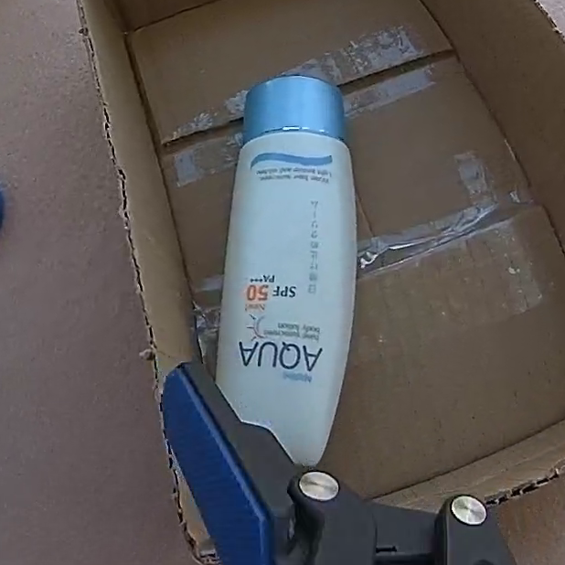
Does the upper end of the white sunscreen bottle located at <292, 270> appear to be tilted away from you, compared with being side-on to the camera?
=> yes
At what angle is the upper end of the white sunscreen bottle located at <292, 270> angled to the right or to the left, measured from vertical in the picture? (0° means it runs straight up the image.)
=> right by 3°
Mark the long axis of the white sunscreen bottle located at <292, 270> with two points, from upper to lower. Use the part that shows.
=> <291, 76> and <269, 462>
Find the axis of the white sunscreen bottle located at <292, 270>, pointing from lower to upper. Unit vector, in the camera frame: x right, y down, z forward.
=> [0.06, -0.94, 0.34]
